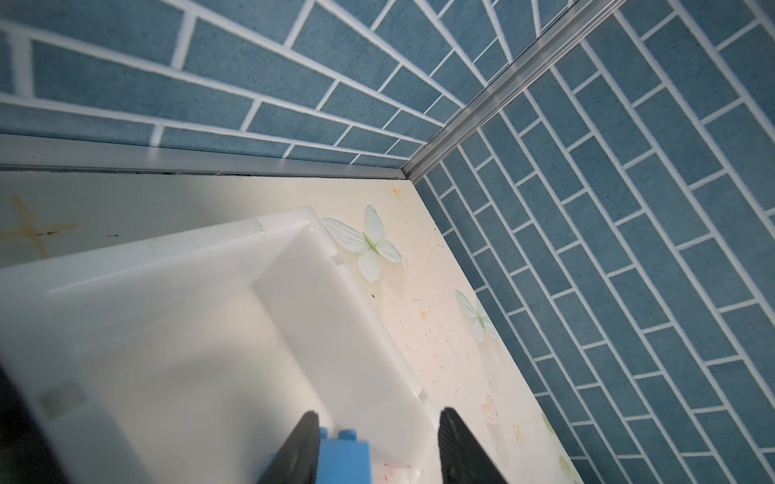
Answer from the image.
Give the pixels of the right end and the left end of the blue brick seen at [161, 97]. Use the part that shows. [251, 117] and [29, 69]
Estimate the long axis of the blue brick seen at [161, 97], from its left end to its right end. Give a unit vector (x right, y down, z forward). [0.51, -0.16, 0.85]
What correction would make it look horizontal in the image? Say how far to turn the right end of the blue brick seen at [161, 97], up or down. turn it 12° up
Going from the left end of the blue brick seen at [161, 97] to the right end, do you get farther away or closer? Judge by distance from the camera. farther away
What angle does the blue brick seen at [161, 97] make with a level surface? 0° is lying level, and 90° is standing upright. 1°
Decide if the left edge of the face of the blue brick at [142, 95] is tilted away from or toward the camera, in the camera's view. toward the camera
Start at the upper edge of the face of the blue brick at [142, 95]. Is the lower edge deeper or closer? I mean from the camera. deeper
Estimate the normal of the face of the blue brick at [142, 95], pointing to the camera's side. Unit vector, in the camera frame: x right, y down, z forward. [0.49, 0.86, -0.13]
